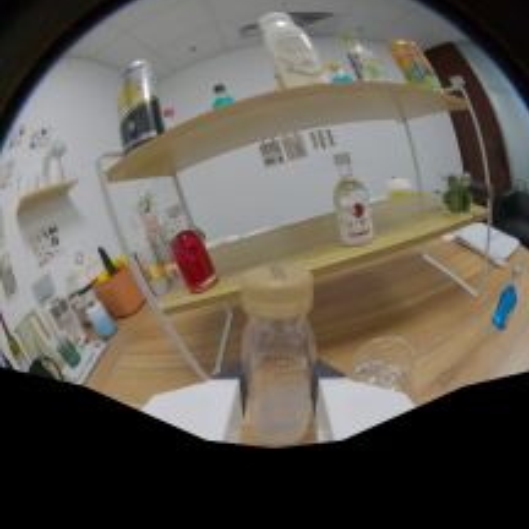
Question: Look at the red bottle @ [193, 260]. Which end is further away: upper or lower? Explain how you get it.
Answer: Ends: lower [205, 289]; upper [181, 231]
Axis, upper to lower (right, down, forward): (0.31, 0.89, 0.33)
Result: lower

